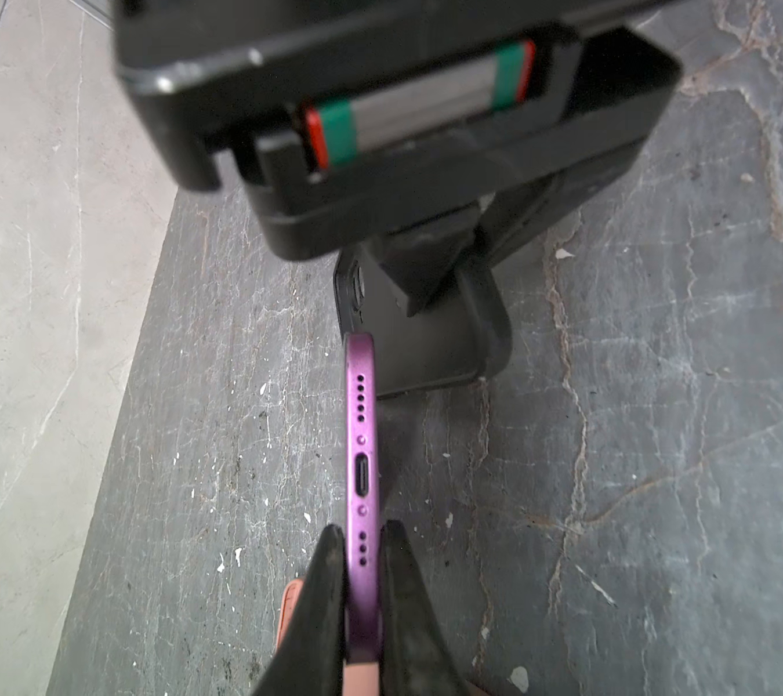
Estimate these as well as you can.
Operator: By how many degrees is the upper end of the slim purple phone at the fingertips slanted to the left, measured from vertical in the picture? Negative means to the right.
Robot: 0
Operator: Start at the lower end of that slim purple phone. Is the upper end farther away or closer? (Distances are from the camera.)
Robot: Farther away
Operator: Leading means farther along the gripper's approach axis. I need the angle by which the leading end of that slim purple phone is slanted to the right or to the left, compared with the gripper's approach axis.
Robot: 0 degrees
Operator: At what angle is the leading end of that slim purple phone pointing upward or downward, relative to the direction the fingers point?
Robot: 35 degrees up
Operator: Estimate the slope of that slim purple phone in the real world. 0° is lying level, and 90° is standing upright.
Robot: 6 degrees
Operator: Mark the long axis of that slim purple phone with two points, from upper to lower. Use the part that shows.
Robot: 361,333 and 364,662
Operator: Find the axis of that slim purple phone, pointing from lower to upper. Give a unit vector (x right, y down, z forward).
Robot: x=-0.04, y=-0.90, z=0.43
